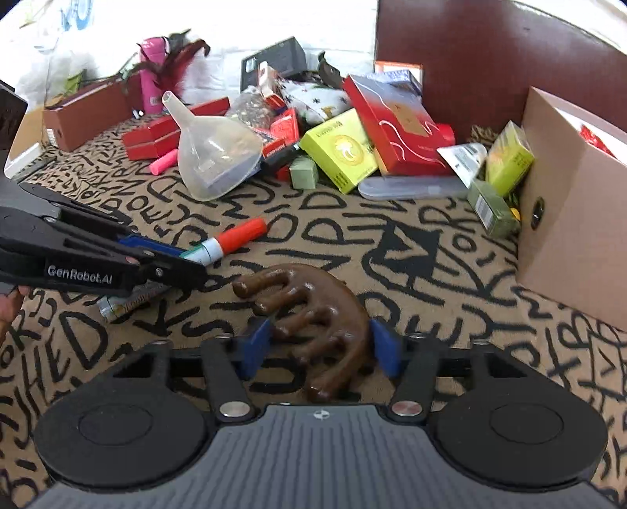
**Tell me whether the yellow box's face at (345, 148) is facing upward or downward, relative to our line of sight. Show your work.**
Normal (right, down, forward): x=0.37, y=-0.27, z=-0.89
Result: upward

